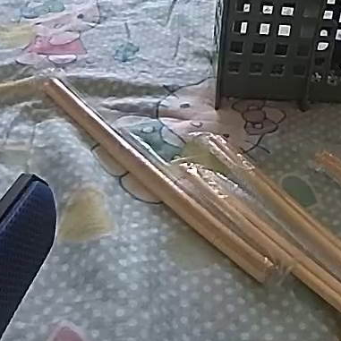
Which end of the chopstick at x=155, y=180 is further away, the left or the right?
the left end
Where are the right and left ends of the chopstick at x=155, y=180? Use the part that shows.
x=269, y=275 and x=47, y=79
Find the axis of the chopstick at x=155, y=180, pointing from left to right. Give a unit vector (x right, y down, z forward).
(0.63, 0.53, -0.57)
